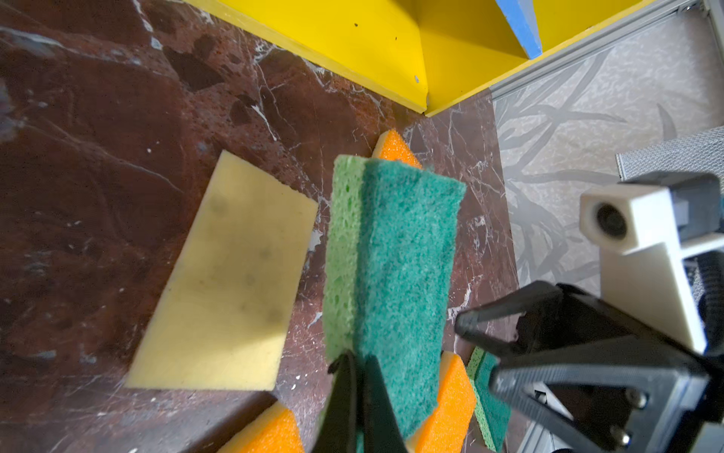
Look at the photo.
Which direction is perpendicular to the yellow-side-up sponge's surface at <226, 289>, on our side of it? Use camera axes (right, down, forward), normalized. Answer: x=0.70, y=-0.14, z=-0.70
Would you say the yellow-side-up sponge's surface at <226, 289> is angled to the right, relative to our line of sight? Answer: Yes.
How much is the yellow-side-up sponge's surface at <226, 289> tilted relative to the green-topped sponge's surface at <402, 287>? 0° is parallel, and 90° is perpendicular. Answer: 15 degrees.
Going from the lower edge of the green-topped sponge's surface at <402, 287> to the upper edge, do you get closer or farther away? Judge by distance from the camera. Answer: Closer.
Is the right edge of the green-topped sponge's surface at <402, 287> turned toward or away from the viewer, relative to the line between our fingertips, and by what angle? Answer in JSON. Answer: {"direction": "away", "degrees": 44}
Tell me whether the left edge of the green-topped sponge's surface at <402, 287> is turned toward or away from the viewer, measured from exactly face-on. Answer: Toward.
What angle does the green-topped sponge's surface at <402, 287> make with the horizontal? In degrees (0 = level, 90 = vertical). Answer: 15 degrees.
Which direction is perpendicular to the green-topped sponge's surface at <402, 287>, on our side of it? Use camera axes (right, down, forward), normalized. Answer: x=0.70, y=0.12, z=-0.70
